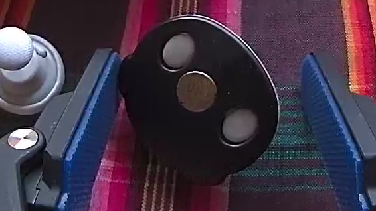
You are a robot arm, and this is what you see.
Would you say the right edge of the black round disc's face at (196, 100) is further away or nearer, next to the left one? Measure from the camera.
Nearer.
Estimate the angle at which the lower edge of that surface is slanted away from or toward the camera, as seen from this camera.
Away by 6 deg.
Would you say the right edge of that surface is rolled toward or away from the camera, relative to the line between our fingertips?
Toward.
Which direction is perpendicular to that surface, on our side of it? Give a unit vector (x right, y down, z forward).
(-0.27, 0.12, -0.95)
